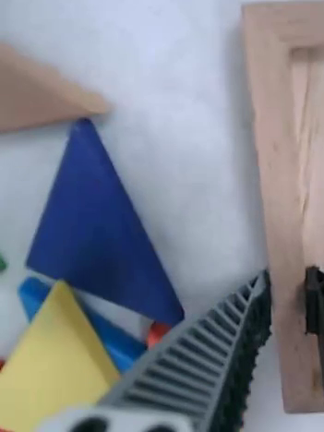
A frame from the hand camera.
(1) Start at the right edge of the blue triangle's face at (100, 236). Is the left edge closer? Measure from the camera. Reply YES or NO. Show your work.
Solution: Normal (right, down, forward): (-0.34, 0.42, -0.84)
Result: NO
